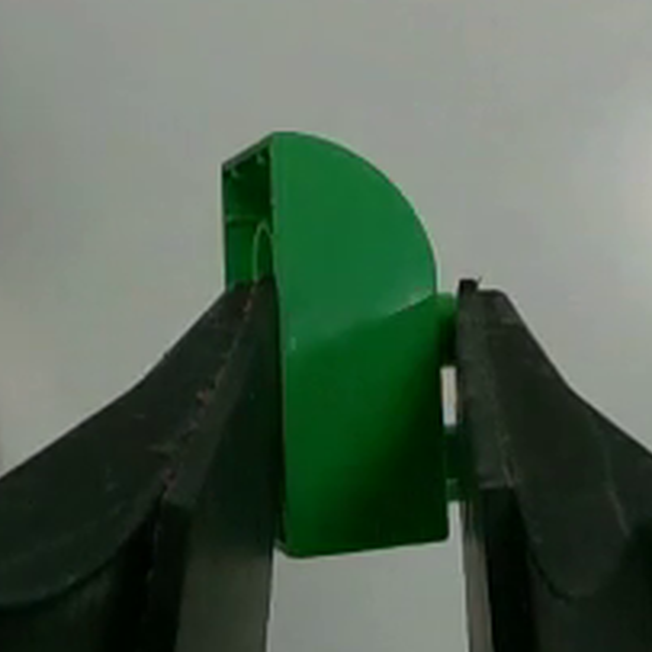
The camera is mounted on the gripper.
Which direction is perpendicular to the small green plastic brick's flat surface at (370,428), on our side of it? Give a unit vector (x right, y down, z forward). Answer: x=0.31, y=-0.17, z=-0.93
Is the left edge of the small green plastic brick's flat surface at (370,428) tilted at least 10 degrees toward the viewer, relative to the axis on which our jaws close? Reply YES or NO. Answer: YES
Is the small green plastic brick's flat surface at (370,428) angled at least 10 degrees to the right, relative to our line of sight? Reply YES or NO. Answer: YES
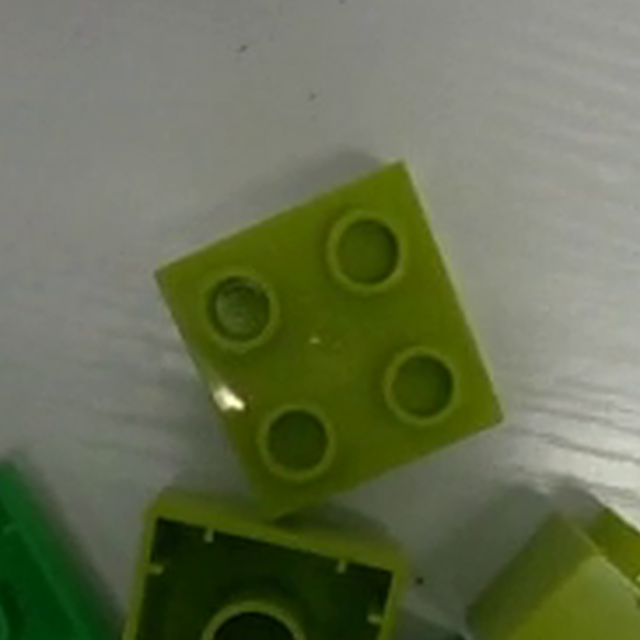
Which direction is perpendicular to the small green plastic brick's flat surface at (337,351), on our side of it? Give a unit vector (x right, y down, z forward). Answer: x=-0.10, y=0.01, z=-0.99
